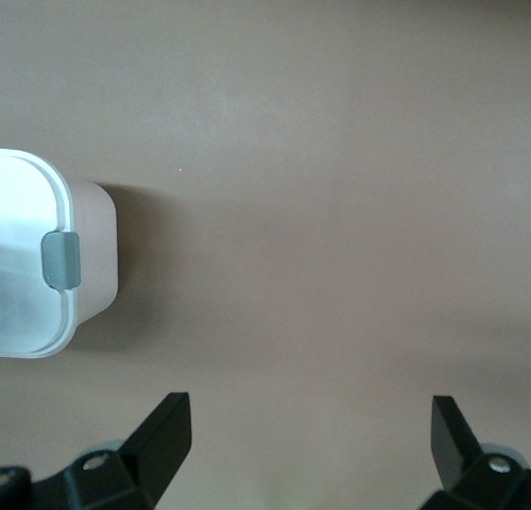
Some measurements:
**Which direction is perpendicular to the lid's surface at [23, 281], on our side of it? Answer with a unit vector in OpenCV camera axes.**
[-0.15, 0.10, -0.98]

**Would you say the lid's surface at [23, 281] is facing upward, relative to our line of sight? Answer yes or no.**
no

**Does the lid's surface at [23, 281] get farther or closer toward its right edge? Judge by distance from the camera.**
closer

